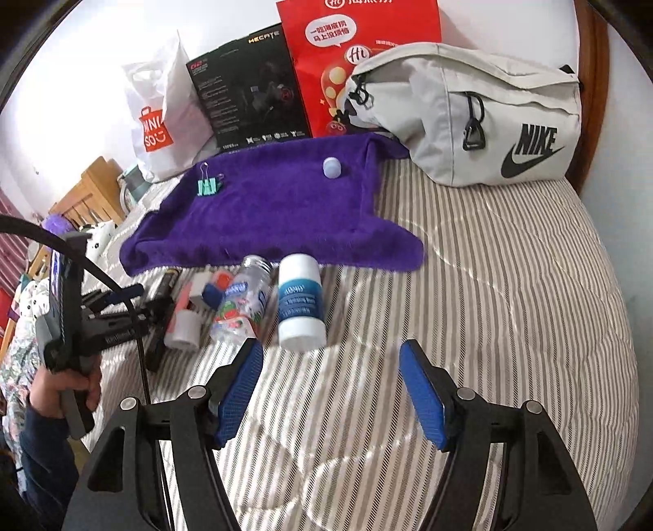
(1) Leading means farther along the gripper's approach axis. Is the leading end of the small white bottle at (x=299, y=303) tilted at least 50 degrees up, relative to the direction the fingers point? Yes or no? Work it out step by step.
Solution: Ends: upper (x=297, y=254); lower (x=303, y=352)
Axis, lower to upper (right, down, forward): (-0.10, -0.79, 0.60)
Fingers: (0.02, -0.21, 0.98)
Result: no
